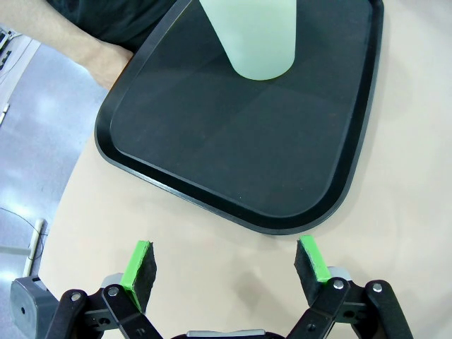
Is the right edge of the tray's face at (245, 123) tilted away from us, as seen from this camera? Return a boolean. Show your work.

Normal (right, down, forward): x=-0.24, y=-0.29, z=-0.93
Result: false

